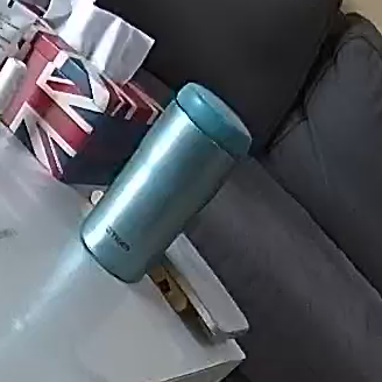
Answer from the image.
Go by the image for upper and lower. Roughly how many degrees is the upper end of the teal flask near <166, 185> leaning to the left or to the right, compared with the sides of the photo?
37 degrees right
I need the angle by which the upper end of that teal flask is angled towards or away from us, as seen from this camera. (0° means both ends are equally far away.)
16 degrees towards
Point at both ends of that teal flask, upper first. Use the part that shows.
<225, 102> and <103, 266>
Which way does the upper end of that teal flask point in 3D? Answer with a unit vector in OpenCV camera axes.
x=0.63, y=-0.74, z=-0.25
